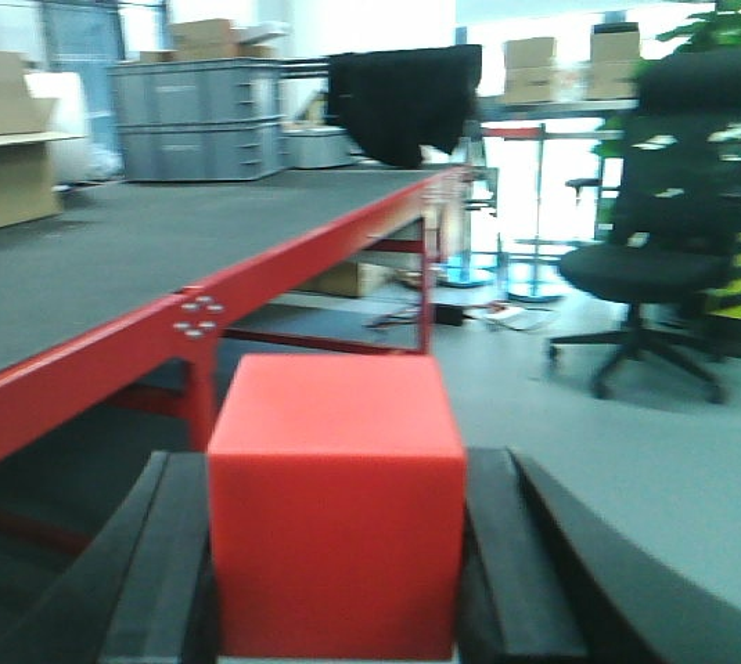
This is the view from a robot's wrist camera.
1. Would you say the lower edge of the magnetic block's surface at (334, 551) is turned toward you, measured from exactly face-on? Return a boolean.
false
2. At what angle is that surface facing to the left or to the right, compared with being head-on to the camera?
1° right
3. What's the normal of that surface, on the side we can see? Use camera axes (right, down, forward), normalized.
[0.06, 0.40, -0.91]
